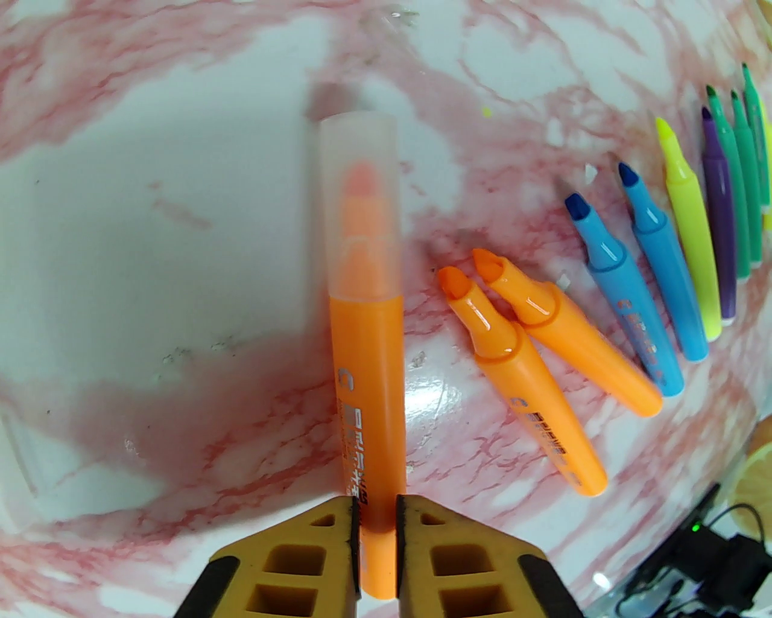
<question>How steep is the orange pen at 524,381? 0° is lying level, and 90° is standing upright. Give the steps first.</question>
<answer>Ends: upper 443,267; lower 597,495
Axis, lower to upper (right, down, forward): [-0.61, -0.69, -0.40]
Up: [0.39, 0.23, -0.89]
Result: 2 deg</answer>
